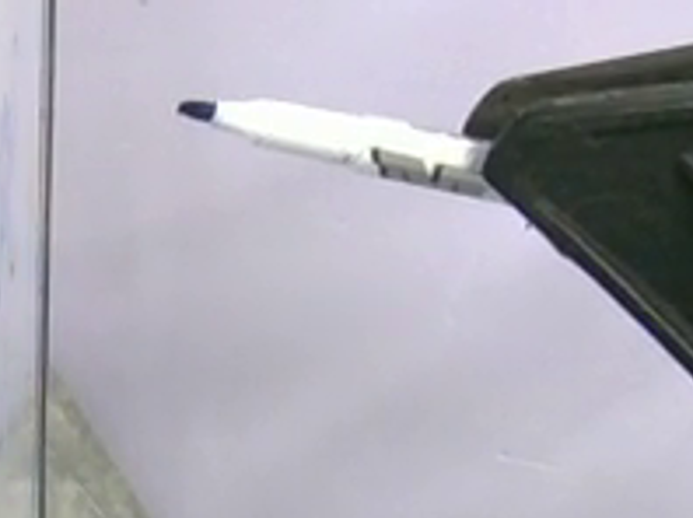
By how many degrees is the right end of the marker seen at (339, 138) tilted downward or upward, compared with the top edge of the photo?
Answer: 12 degrees downward
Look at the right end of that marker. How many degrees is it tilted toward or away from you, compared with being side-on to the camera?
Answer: 11 degrees away from me
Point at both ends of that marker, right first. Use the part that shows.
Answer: (503, 174) and (180, 104)
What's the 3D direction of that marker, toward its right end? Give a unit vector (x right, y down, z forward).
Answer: x=0.95, y=0.24, z=0.21
